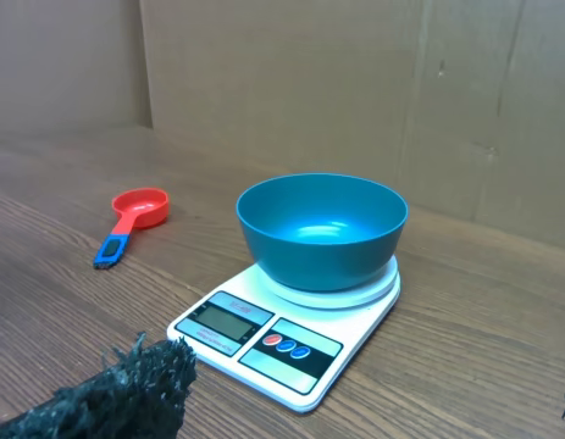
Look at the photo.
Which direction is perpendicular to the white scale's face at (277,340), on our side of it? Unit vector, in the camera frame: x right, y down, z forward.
x=-0.08, y=-0.85, z=-0.51
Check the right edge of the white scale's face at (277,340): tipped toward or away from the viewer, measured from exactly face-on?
Toward
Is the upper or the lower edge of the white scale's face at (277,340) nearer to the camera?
Lower
